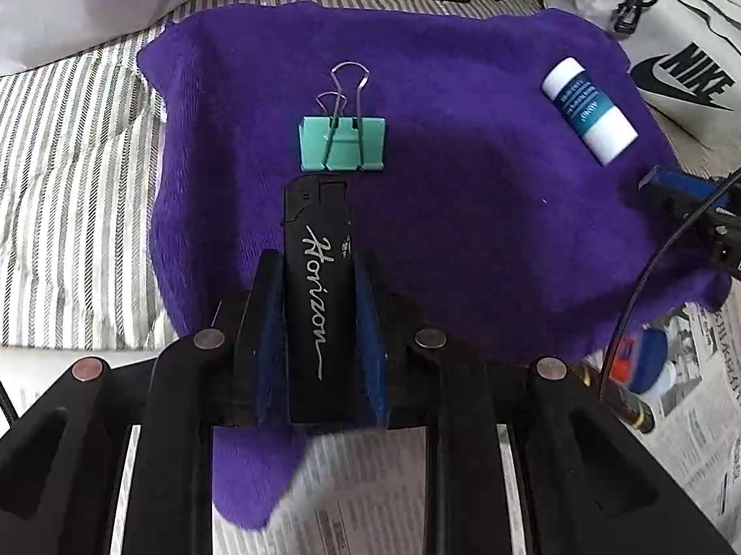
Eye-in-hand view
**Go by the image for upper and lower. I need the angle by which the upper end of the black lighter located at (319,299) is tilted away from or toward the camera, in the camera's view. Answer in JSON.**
{"direction": "away", "degrees": 8}

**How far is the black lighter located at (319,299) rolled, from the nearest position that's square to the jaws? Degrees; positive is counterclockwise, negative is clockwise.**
3

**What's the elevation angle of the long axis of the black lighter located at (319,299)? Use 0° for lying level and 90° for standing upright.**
4°

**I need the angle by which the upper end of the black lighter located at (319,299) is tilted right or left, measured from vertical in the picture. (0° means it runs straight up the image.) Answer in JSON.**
{"direction": "left", "degrees": 2}

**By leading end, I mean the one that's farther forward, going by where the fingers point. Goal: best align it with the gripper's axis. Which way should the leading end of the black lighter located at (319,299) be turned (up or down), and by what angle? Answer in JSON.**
{"turn": "down", "degrees": 48}

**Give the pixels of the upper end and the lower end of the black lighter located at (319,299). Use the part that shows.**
(315,174) and (324,424)

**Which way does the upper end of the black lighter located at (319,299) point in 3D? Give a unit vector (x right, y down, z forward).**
x=-0.08, y=-0.98, z=0.17

